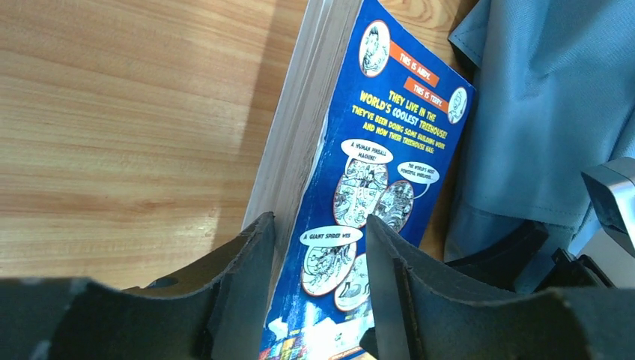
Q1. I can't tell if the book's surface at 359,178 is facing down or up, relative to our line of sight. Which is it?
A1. Down.

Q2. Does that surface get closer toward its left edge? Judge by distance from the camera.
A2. Yes.

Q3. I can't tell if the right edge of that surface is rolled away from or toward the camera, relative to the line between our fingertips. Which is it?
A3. Away.

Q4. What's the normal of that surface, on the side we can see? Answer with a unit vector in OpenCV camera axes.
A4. x=0.63, y=0.31, z=-0.71

